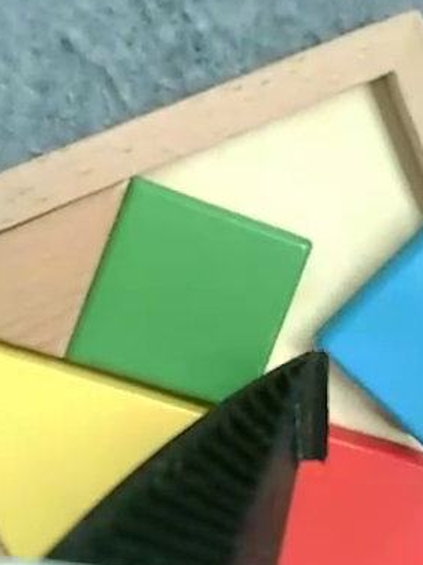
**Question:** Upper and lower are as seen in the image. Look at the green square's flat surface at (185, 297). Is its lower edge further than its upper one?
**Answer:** Yes.

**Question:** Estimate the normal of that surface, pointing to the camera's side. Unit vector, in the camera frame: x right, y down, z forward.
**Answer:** x=-0.04, y=0.16, z=-0.99

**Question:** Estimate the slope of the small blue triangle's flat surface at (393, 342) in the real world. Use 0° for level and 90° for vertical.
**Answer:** 1 deg.

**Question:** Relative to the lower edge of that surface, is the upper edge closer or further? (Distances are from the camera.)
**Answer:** Closer.

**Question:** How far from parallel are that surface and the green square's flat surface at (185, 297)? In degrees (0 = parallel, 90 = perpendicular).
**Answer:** 1 deg.

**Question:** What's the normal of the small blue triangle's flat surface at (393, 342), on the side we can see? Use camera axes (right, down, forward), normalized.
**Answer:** x=-0.01, y=0.16, z=-0.99

